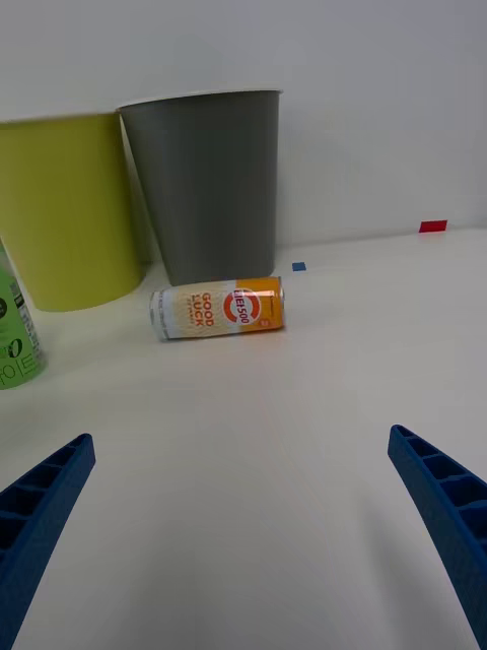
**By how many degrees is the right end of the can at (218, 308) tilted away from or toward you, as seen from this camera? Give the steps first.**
Ends: right (284, 299); left (151, 318)
Axis, left to right (right, down, forward): x=0.99, y=-0.14, z=-0.08
Result: 8° toward

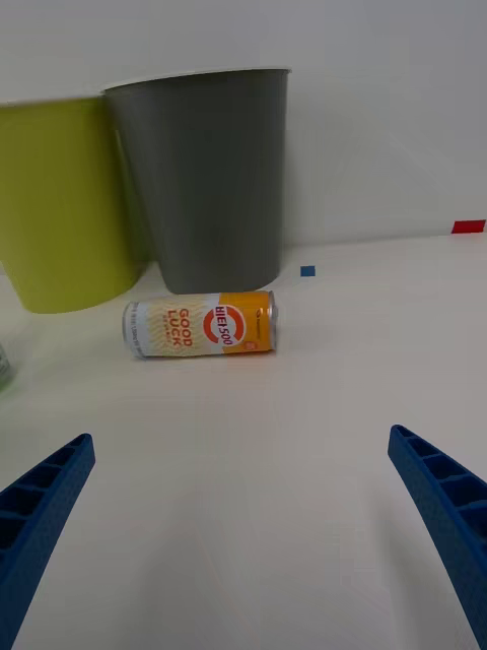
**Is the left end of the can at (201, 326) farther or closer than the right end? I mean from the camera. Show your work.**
Ends: left (122, 330); right (277, 322)
Axis, right to left (right, down, forward): x=-0.99, y=0.05, z=0.16
Result: farther

